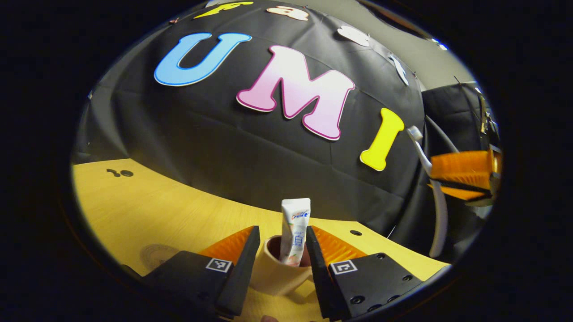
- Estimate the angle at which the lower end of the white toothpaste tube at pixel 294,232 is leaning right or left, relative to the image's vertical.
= 8 deg left.
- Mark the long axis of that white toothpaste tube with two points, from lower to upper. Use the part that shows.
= 289,266 and 299,197
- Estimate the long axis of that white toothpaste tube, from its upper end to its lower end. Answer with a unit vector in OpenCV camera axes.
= [-0.08, 1.00, -0.02]
